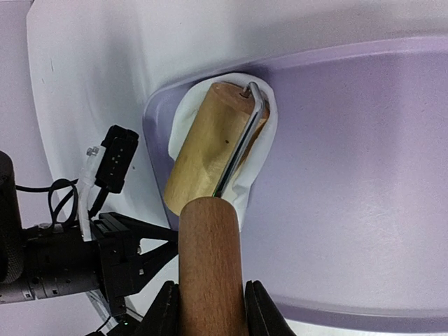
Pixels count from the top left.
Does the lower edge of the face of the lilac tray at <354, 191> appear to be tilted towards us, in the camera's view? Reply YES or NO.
NO
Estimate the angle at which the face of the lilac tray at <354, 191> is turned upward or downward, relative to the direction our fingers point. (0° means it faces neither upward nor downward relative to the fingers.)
up by 5°
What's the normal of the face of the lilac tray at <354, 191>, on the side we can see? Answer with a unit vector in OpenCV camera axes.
[-0.49, 0.32, -0.81]
